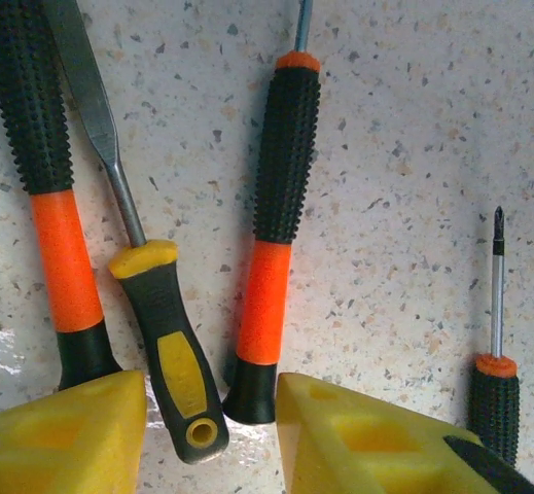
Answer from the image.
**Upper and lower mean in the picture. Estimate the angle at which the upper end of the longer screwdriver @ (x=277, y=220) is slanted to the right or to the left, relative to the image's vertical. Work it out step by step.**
Ends: upper (x=305, y=0); lower (x=250, y=424)
Result: 7° to the right

